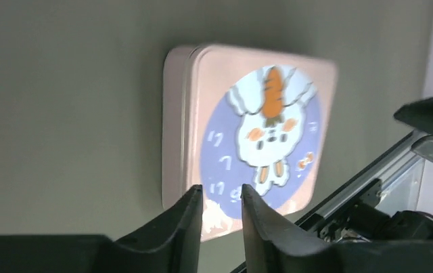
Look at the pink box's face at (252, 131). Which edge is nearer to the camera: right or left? The left edge.
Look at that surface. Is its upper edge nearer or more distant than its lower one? Nearer.
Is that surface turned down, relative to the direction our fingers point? No.
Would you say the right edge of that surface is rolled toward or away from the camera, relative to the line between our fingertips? Away.
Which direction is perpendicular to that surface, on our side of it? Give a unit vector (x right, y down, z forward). x=0.53, y=0.26, z=-0.81
